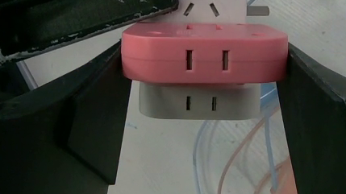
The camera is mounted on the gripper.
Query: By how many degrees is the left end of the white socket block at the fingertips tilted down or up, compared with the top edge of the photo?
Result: 2 degrees up.
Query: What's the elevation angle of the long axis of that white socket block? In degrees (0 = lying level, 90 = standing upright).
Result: 26 degrees.
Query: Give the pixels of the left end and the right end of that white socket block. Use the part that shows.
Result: [138, 101] and [260, 104]
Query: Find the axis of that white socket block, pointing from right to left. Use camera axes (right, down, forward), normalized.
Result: [-1.00, -0.04, 0.09]
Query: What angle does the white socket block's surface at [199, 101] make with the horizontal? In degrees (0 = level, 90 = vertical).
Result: 34 degrees.
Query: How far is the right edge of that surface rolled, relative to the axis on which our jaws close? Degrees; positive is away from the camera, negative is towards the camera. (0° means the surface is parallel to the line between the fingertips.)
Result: 0
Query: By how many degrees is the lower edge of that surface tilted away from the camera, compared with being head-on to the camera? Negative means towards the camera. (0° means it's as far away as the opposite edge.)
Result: 22
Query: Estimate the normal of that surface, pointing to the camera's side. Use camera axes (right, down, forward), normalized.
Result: [-0.10, 0.37, -0.92]
